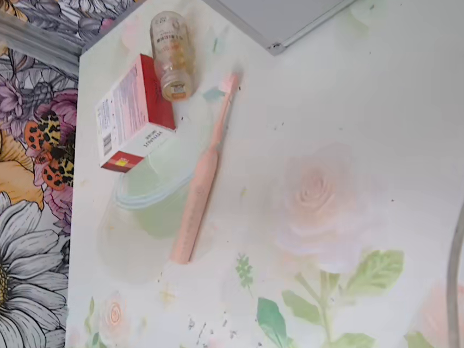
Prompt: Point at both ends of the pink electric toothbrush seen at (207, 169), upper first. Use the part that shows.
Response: (238, 68) and (179, 263)

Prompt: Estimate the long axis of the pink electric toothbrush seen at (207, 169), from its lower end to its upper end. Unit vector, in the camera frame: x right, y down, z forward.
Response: x=0.31, y=-0.95, z=0.03

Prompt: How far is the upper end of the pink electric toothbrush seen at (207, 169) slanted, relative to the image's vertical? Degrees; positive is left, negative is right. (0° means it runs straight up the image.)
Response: -17

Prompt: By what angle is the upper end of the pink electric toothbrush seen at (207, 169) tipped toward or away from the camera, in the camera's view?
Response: away by 1 degree

